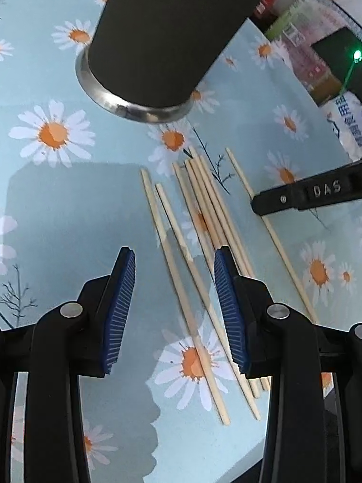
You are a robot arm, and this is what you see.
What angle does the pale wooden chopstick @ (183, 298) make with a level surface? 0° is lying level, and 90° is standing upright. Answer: 0°
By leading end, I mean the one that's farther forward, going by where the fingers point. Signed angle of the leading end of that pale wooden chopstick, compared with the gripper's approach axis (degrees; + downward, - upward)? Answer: -51
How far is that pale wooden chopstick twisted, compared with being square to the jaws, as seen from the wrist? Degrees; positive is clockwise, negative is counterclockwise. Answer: -22
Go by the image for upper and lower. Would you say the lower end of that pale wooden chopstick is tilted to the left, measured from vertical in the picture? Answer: Nope
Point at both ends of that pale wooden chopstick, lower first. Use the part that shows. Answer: (227, 424) and (142, 168)
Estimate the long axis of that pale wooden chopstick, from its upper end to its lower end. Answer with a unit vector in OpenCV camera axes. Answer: [0.31, 0.93, -0.19]
